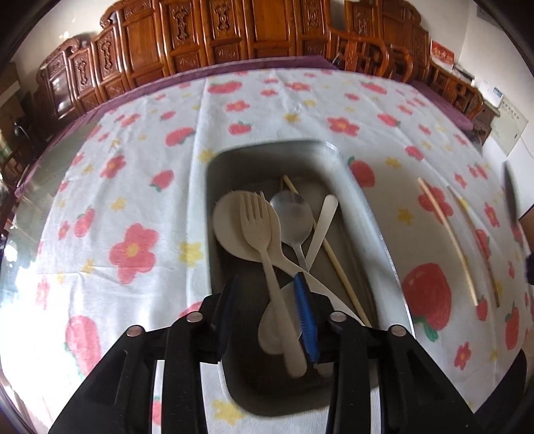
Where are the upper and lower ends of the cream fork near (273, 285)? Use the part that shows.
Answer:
(246, 192) and (301, 376)
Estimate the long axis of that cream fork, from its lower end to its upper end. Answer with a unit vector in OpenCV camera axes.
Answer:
(-0.27, -0.84, 0.47)
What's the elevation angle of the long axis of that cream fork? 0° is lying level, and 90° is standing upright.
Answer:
3 degrees
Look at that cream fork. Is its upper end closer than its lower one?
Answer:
no
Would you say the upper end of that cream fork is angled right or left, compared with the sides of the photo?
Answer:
left
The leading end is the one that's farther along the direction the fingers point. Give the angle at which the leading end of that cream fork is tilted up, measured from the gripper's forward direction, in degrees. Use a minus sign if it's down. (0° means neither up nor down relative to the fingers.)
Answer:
48
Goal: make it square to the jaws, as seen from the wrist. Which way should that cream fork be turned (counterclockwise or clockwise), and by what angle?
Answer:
turn it 20 degrees clockwise
